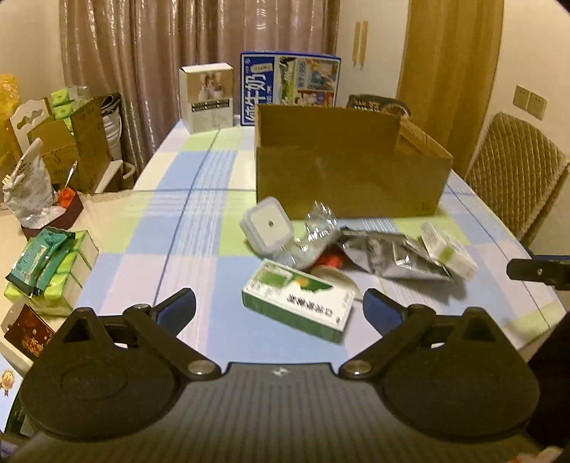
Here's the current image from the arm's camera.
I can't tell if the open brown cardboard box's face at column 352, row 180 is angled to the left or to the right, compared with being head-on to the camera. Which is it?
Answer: right
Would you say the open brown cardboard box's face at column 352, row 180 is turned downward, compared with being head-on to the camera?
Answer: yep
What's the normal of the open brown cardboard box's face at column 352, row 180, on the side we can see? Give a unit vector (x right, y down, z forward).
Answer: [0.11, 0.68, -0.73]
